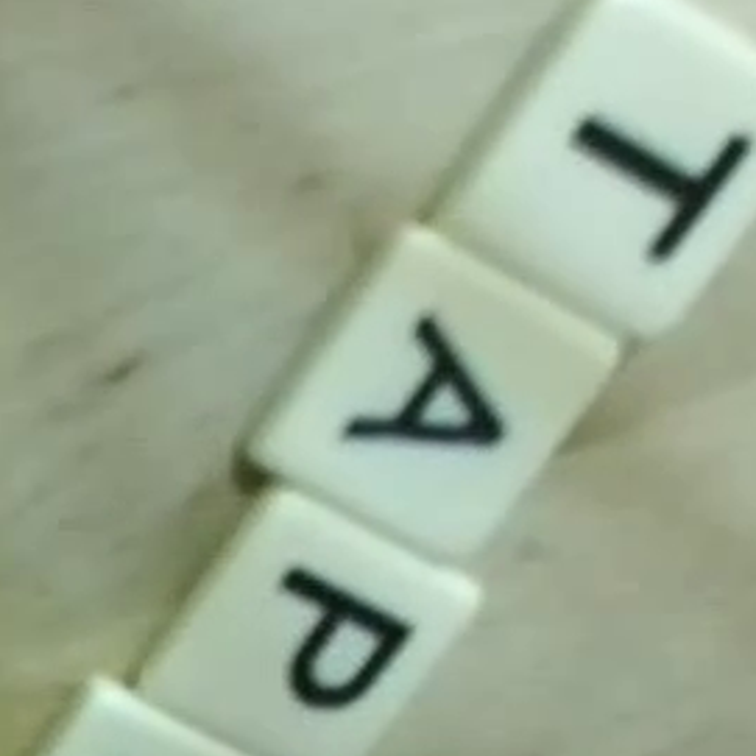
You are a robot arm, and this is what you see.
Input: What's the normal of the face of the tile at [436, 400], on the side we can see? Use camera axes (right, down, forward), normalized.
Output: (0.33, 0.22, -0.92)
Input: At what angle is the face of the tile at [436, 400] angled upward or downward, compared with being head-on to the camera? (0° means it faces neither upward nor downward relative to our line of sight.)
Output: down by 14 degrees
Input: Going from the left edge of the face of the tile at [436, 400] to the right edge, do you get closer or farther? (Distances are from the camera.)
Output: farther
